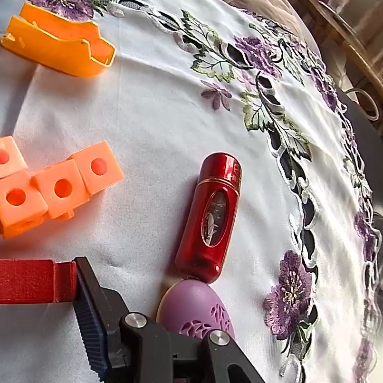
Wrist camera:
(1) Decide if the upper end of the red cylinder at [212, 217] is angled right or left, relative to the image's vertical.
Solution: Right.
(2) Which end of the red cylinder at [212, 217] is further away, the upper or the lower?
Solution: Upper.
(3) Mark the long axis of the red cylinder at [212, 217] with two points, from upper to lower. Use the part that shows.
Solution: [223, 152] and [195, 280]
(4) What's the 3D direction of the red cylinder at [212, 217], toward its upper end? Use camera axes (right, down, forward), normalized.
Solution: (0.21, -0.80, 0.57)
